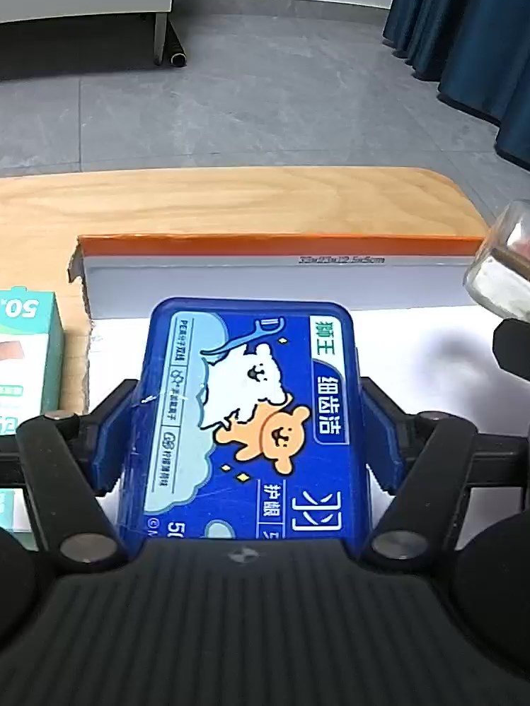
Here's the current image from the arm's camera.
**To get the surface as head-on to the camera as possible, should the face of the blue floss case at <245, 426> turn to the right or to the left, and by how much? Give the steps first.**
Normal (right, down, forward): (0.03, -0.53, -0.85)
Result: 0°

